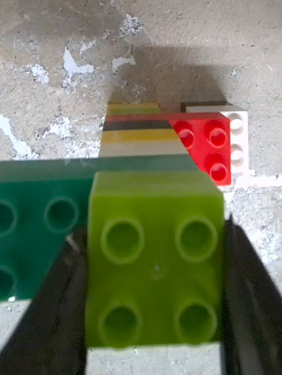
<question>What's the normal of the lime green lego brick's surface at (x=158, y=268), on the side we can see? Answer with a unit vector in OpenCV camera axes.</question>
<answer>(-0.01, 0.25, -0.97)</answer>
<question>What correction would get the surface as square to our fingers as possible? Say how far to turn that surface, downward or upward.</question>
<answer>turn it 33° down</answer>
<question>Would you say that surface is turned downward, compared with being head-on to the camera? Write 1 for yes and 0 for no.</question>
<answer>1</answer>
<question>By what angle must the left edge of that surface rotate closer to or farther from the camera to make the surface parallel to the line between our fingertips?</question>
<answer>turn it 3° farther from the camera</answer>
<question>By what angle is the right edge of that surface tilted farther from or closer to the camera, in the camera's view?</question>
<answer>2° farther</answer>
